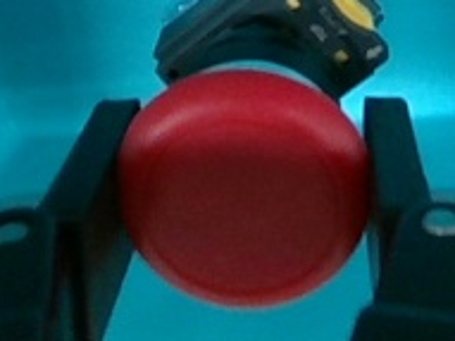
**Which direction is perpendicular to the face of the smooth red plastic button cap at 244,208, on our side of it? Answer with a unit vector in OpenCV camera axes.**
x=-0.12, y=0.51, z=-0.85

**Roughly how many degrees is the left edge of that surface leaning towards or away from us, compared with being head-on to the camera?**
away by 7 degrees

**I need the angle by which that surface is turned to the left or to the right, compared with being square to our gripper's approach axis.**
left by 2 degrees

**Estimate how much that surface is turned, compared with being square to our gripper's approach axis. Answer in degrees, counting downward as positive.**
4

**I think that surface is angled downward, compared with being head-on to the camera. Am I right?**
yes

